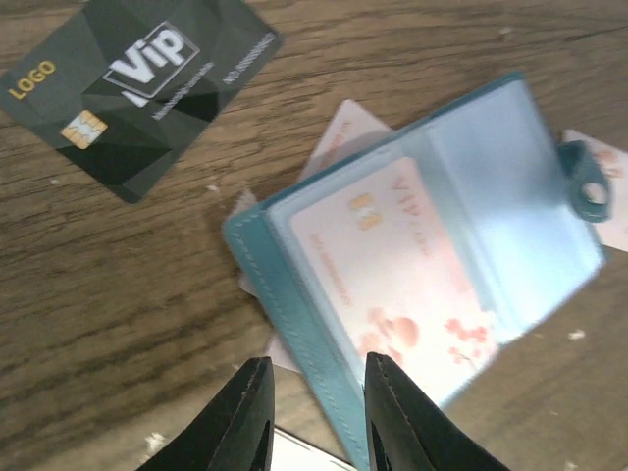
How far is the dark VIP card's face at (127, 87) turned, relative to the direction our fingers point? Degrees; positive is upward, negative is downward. 30
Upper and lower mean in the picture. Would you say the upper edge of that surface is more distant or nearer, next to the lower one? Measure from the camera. More distant
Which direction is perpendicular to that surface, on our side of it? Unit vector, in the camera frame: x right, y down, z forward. x=0.32, y=-0.10, z=-0.94
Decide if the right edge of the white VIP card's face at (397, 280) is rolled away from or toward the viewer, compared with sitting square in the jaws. Away from the viewer
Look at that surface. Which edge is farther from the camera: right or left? The right edge
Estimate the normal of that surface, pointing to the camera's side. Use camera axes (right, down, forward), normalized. x=0.34, y=-0.07, z=-0.94
